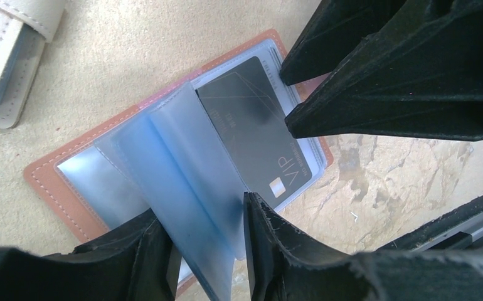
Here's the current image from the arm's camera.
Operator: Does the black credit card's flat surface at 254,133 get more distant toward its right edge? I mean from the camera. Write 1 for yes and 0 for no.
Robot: 1
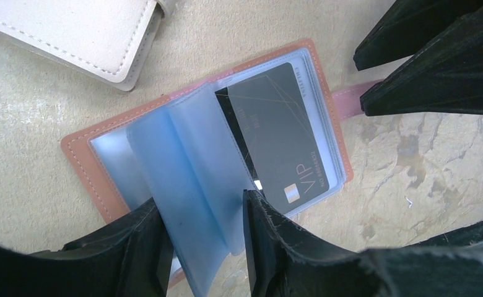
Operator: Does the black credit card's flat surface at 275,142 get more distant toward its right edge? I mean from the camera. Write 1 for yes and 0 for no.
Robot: 1
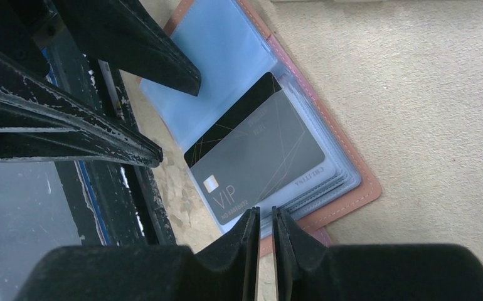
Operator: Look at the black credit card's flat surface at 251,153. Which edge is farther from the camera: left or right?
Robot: Left
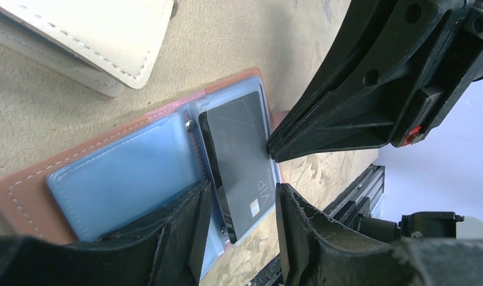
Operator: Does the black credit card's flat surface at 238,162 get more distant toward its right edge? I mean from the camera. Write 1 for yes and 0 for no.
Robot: 1
